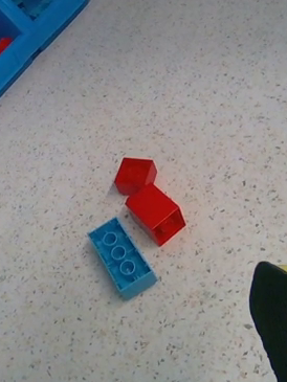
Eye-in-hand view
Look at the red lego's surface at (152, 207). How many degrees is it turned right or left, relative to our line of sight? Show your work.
Normal (right, down, forward): (-0.25, -0.54, -0.80)
Result: Left by 16°
